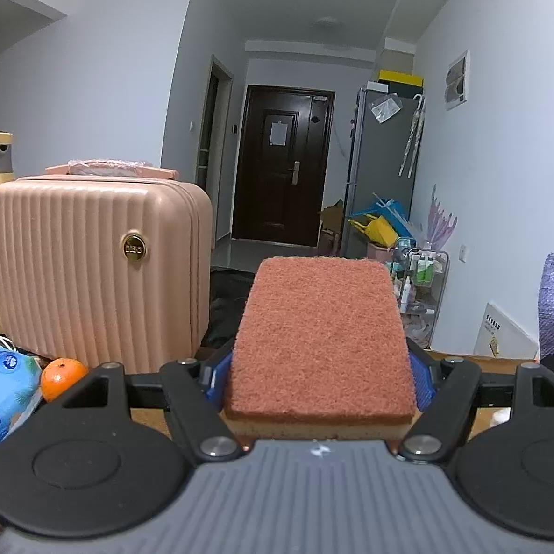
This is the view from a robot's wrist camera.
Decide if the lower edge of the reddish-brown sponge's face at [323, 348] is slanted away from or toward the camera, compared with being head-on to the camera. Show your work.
Normal (right, down, forward): [-0.04, -0.83, -0.56]
Result: toward
